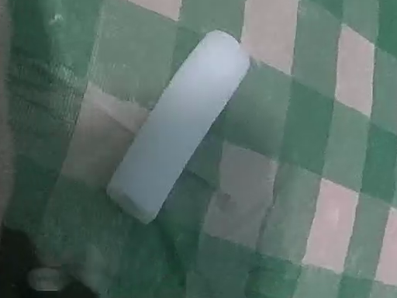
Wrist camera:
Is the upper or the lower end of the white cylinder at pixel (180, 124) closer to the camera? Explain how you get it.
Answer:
Ends: lower (120, 207); upper (234, 37)
Axis, upper to lower (right, down, forward): x=-0.55, y=0.78, z=-0.31
Result: the lower end
